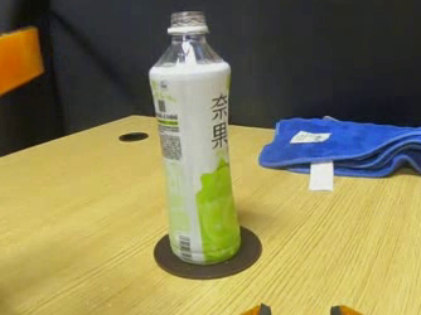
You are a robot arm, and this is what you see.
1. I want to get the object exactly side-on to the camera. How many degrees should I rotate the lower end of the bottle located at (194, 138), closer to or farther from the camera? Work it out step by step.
Ends: lower (211, 263); upper (186, 11)
Axis, upper to lower (right, down, forward): x=0.08, y=0.96, z=0.28
Result: turn it 15 degrees closer to the camera
